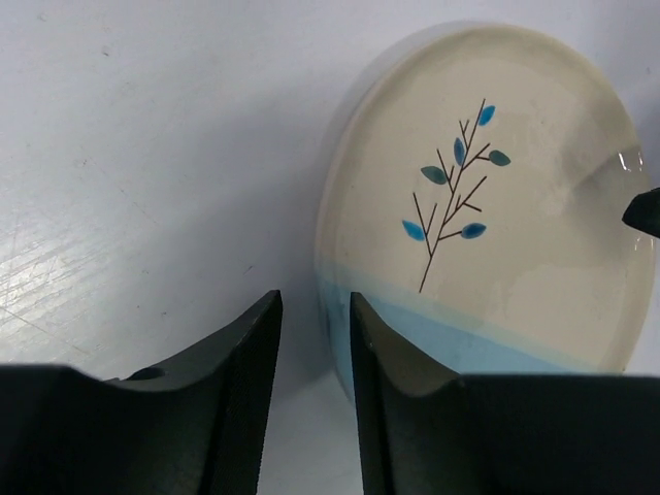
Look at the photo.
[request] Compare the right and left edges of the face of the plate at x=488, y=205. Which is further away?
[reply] Right
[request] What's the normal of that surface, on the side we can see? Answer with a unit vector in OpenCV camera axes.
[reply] x=0.37, y=0.04, z=-0.93
